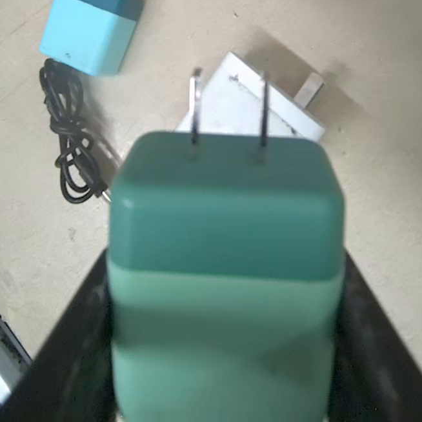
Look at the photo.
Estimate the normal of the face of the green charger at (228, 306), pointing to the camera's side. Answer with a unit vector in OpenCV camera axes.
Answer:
[-0.07, 0.50, -0.87]
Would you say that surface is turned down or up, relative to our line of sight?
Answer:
Down.
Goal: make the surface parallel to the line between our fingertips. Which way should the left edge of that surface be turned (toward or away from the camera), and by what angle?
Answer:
Turn it 3 degrees toward the camera.
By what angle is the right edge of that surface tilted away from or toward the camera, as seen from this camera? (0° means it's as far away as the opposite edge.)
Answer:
3 degrees toward.
